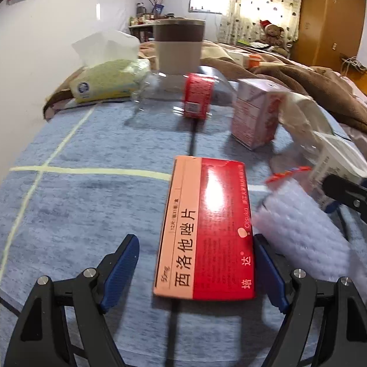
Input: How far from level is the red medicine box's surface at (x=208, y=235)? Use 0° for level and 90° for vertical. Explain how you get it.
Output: Normal (right, down, forward): [-0.01, -0.62, -0.79]
Up: [0.02, -0.62, -0.78]
Result: 2 deg
